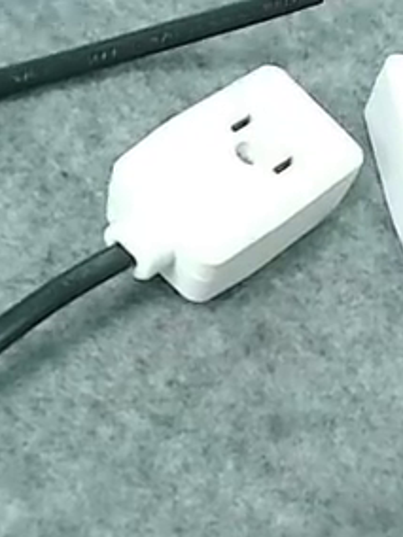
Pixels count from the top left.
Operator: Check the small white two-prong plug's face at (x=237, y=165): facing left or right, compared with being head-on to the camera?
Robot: right
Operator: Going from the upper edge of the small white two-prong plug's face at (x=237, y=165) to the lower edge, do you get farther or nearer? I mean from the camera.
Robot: nearer
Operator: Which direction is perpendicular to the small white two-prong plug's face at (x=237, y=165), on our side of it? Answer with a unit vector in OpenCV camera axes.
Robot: [0.19, -0.49, -0.85]
